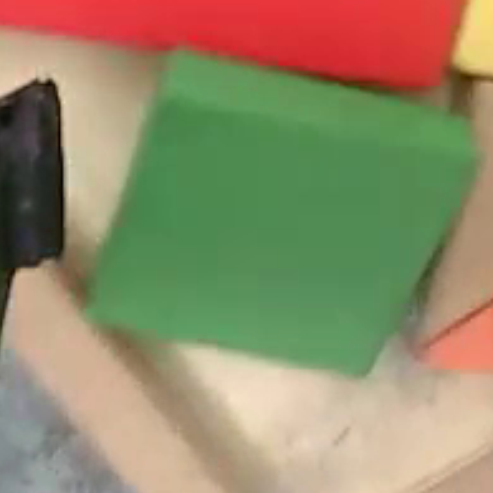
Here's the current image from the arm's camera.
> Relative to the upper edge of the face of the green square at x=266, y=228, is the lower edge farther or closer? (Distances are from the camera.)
Farther.
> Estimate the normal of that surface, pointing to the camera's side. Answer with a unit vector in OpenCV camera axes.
x=0.05, y=0.63, z=-0.77
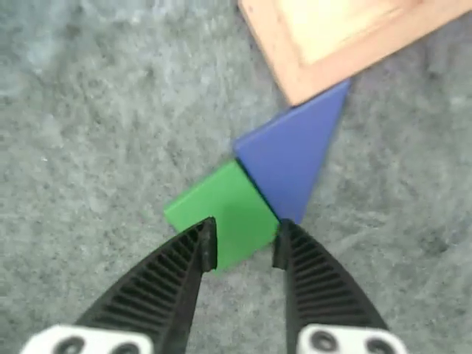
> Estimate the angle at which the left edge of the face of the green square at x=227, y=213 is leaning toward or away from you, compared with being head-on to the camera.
0 deg.
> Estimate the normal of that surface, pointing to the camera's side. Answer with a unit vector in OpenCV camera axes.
x=0.03, y=0.31, z=-0.95
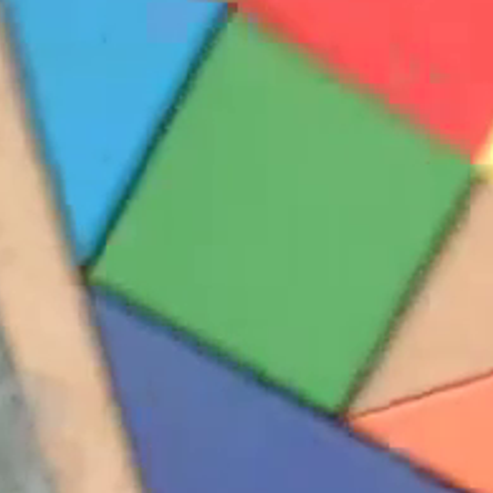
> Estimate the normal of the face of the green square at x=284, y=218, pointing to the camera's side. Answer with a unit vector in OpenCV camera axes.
x=0.11, y=0.00, z=-0.99
